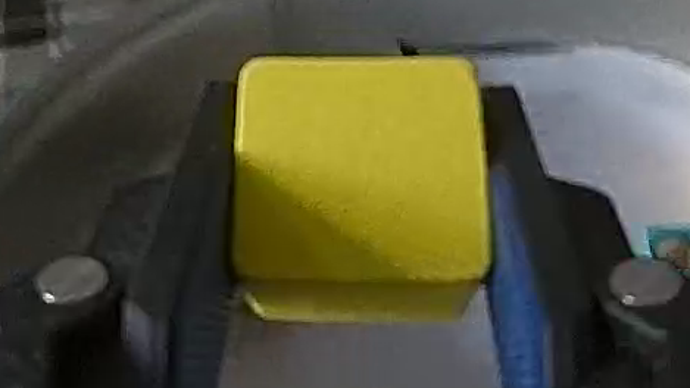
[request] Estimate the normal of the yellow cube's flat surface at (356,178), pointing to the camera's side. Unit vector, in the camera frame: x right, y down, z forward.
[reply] x=-0.03, y=-0.27, z=-0.96
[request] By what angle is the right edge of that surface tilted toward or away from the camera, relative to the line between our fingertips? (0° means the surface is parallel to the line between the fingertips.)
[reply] toward by 2 degrees
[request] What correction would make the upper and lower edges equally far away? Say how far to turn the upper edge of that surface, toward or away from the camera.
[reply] turn it toward the camera by 17 degrees
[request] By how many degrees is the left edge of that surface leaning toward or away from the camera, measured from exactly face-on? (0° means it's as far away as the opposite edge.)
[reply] away by 1 degree
